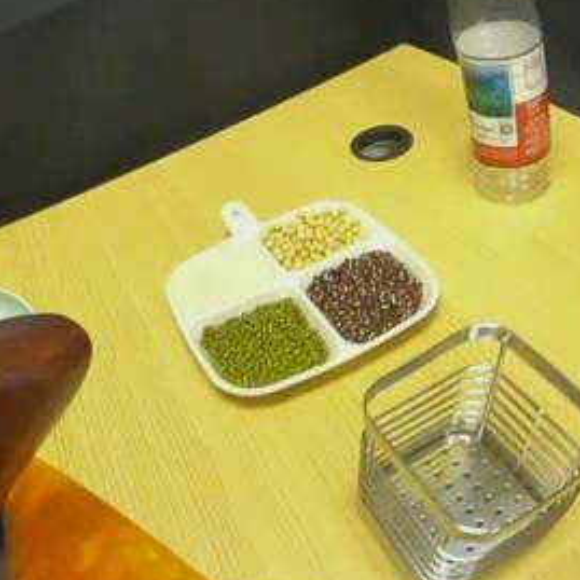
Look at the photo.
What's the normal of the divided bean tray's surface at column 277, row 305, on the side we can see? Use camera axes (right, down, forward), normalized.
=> [-0.19, -0.67, -0.72]
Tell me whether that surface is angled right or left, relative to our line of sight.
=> left
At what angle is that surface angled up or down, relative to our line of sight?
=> 42° up
